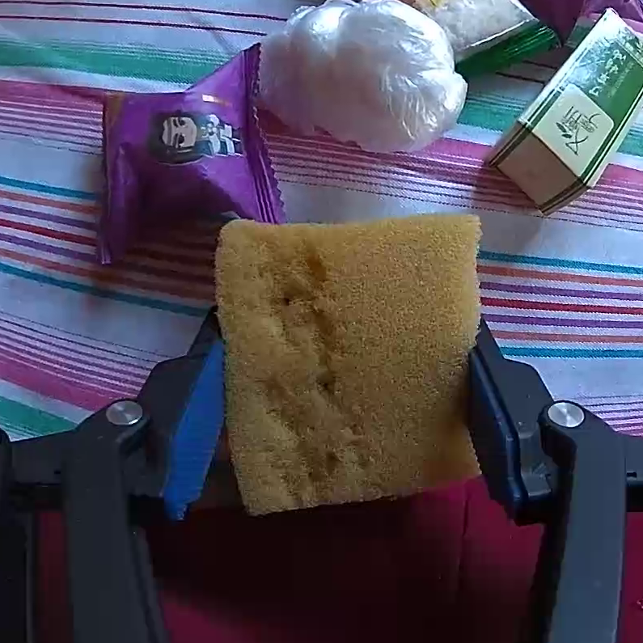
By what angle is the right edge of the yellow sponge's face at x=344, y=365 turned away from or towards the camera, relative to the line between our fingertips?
1° towards the camera.
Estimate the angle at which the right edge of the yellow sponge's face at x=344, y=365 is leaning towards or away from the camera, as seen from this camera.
1° towards the camera.
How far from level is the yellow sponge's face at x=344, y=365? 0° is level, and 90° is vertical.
5°.
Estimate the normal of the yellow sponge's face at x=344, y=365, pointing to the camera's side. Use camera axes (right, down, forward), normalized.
[-0.06, 0.03, -1.00]
